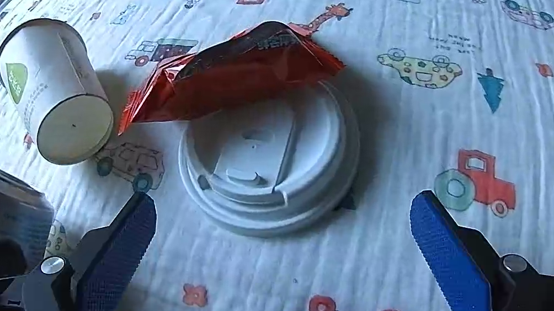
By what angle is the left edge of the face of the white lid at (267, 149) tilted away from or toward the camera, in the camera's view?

12° away from the camera

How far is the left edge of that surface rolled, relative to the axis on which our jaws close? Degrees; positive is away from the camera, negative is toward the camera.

9

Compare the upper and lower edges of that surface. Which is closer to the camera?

the lower edge

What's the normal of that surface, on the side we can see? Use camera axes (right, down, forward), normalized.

[-0.16, -0.43, -0.89]

